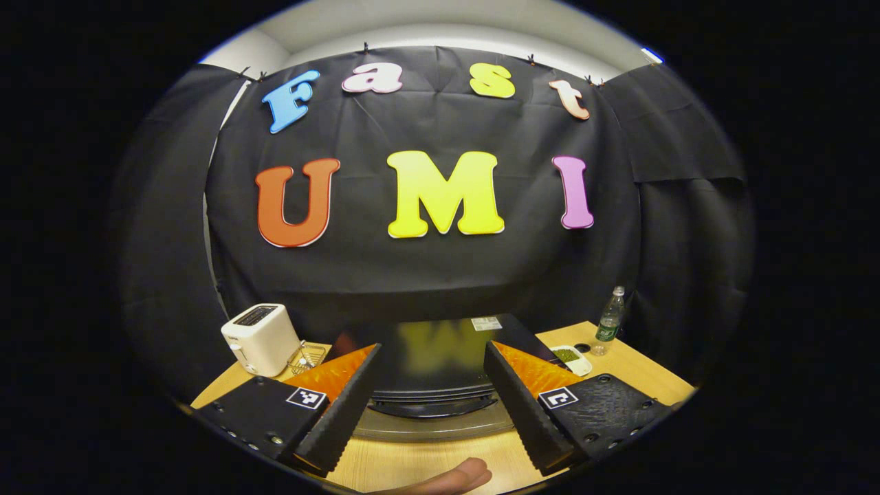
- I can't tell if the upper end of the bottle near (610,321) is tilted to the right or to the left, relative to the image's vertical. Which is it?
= To the right.
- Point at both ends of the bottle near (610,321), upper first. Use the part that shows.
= (619,285) and (598,355)
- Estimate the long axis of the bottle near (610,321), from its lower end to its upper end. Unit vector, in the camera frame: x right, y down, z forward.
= [0.02, -1.00, -0.06]
